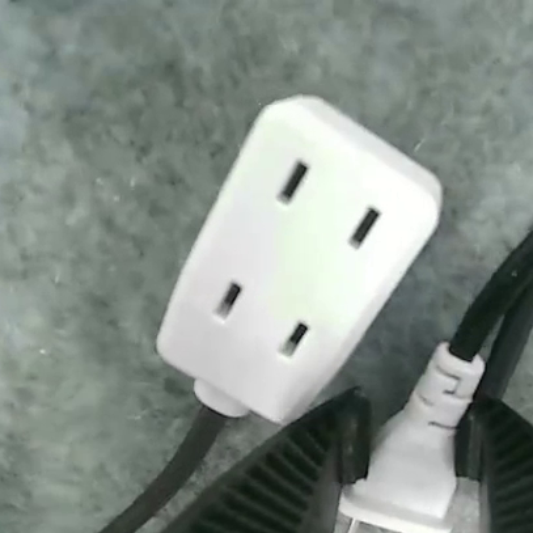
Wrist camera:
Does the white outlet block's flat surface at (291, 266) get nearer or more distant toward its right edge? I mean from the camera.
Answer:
nearer
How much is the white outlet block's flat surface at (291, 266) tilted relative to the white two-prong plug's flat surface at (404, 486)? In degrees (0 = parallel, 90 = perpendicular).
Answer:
16 deg
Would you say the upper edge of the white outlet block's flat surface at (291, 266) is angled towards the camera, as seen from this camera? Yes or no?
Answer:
yes
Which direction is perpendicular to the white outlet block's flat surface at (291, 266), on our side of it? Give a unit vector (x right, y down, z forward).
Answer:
x=-0.36, y=0.26, z=-0.90
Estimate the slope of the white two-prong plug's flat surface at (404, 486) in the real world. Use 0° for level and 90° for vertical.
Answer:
17 deg
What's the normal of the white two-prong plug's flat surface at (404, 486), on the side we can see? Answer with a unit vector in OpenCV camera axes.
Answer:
x=-0.31, y=-0.01, z=-0.95
